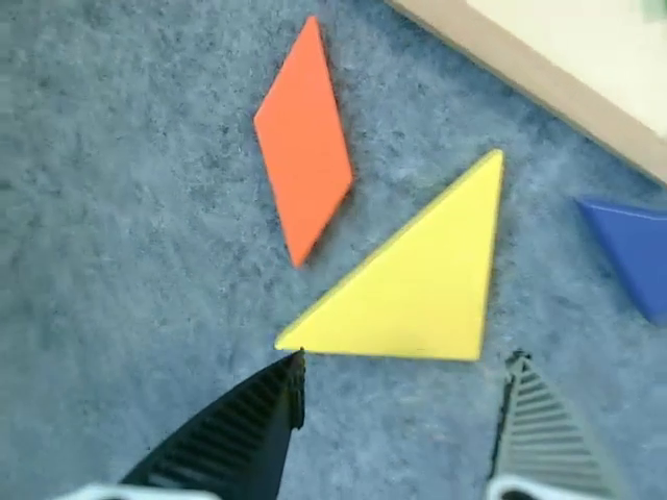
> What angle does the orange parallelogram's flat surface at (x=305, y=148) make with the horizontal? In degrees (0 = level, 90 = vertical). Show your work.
Normal (right, down, forward): (-0.10, 0.33, -0.94)
Up: (-0.10, 0.37, -0.92)
Result: 3°.
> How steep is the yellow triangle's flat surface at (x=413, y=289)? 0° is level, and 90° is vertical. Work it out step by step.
Normal (right, down, forward): (-0.12, 0.38, -0.92)
Up: (-0.10, 0.37, -0.92)
Result: 1°.
